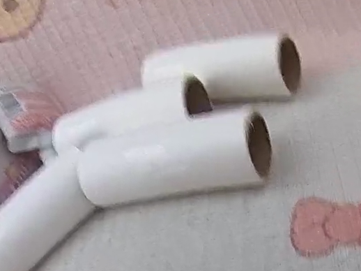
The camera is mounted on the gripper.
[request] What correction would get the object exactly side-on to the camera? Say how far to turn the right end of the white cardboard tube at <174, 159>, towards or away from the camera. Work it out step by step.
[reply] Ends: right <270, 142>; left <79, 184>
Axis, left to right (right, down, forward): x=0.88, y=-0.22, z=-0.41
Result: Turn it away from the camera by 27 degrees.
